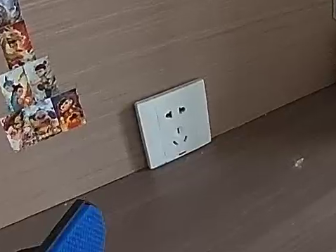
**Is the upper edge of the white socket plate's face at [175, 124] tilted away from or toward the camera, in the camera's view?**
toward the camera

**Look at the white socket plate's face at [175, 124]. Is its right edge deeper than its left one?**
yes

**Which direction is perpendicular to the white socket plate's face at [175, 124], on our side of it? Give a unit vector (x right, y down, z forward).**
x=0.47, y=0.37, z=-0.80

